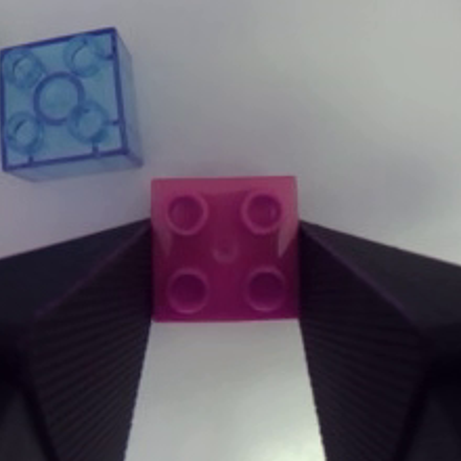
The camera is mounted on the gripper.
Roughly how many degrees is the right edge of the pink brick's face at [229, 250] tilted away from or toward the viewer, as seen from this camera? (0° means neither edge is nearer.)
2 degrees toward
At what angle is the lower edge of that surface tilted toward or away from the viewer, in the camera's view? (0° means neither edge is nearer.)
9 degrees away
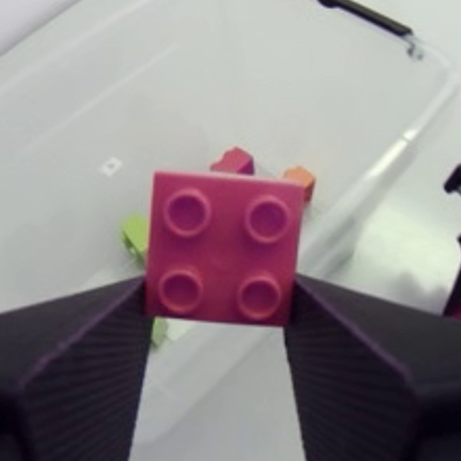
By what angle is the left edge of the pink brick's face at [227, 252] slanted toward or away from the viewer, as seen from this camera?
1 degree toward
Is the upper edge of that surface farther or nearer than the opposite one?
nearer
